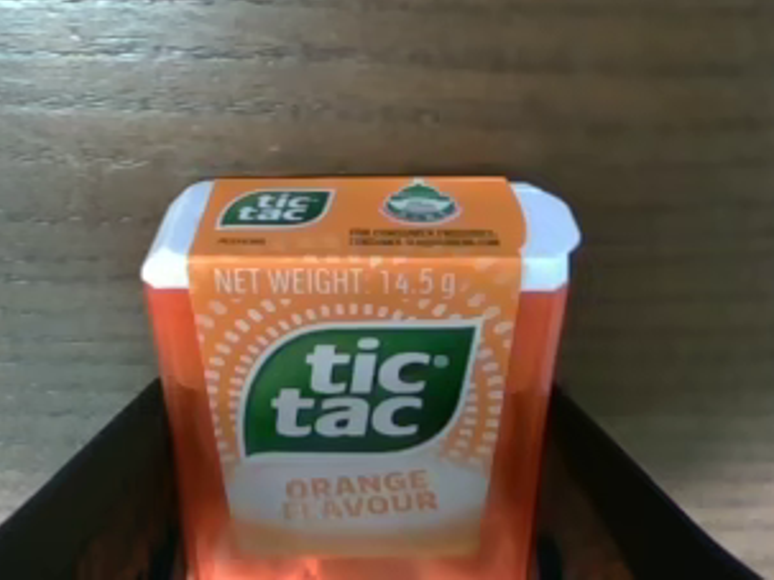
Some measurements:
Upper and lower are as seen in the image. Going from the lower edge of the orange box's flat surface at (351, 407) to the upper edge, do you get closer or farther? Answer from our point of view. Closer
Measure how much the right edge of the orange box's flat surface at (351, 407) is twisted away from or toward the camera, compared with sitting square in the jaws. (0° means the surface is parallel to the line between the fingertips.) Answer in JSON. {"direction": "away", "degrees": 4}
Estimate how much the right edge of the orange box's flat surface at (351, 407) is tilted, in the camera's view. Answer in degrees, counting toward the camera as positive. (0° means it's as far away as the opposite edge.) -1
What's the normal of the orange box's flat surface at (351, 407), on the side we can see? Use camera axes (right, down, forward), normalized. [0.05, 0.53, -0.85]
